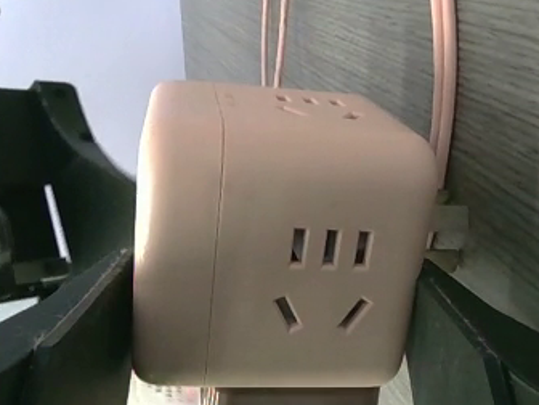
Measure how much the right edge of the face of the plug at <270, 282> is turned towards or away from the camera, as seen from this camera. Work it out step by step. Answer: Normal (right, down, forward): x=0.12, y=0.37, z=-0.92
Result: away from the camera by 8°
